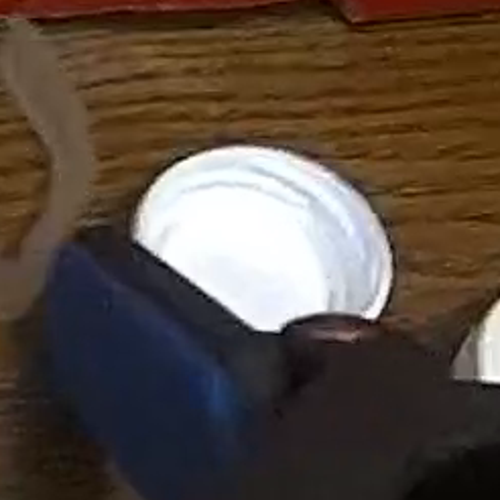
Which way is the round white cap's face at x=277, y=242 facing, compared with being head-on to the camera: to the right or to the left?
Right.
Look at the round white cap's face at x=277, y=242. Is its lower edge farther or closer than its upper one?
Closer.
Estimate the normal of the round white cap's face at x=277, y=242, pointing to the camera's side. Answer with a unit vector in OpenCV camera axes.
(0.27, -0.57, -0.77)
